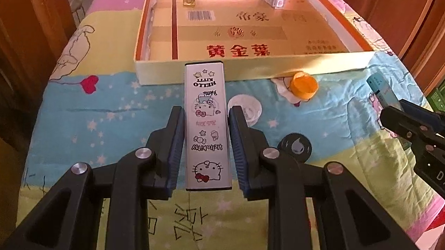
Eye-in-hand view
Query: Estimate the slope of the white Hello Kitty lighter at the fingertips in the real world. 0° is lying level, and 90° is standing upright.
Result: 12 degrees
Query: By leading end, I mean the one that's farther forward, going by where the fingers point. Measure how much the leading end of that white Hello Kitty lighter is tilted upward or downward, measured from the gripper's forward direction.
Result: 40 degrees upward
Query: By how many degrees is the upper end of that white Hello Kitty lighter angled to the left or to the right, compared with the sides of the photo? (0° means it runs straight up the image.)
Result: 1 degree to the left
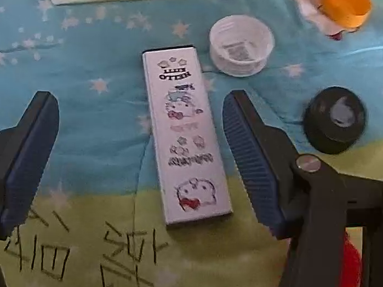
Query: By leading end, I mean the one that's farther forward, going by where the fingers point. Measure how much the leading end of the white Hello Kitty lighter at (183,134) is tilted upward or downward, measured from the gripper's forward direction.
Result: 32 degrees upward
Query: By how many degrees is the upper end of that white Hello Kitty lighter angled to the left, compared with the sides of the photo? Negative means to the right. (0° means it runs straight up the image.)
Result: 8
